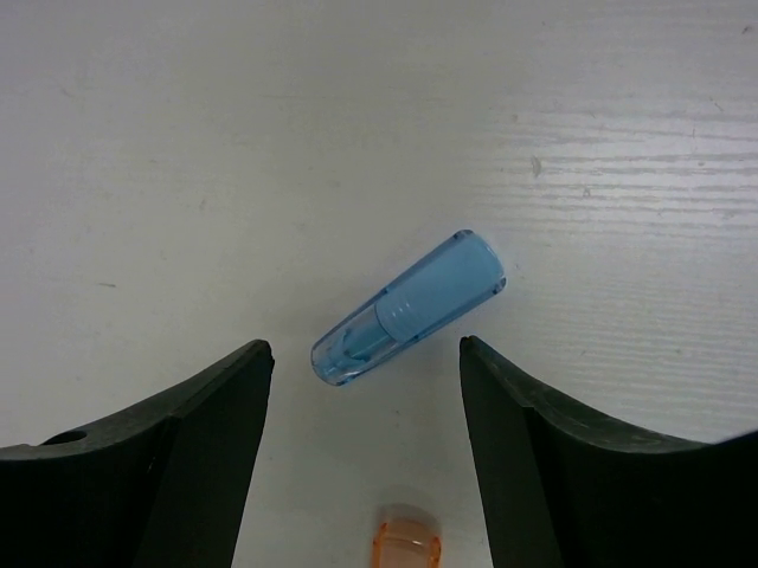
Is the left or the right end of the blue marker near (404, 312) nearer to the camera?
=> The right end
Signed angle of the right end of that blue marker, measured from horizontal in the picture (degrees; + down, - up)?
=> -35
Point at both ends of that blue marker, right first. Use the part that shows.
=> (492, 250) and (317, 374)
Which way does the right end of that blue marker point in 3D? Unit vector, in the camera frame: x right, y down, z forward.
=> [0.77, -0.57, -0.29]
